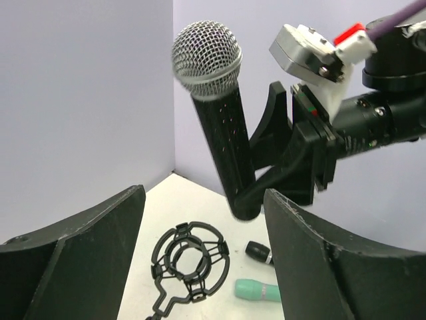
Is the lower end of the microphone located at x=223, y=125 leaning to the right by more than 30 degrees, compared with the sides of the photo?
no
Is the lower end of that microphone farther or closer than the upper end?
farther
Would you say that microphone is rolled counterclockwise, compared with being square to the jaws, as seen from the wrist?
yes
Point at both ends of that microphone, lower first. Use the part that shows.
x=249, y=220 and x=195, y=22
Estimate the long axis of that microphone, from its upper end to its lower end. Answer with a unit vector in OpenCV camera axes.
(0.24, 0.67, 0.70)
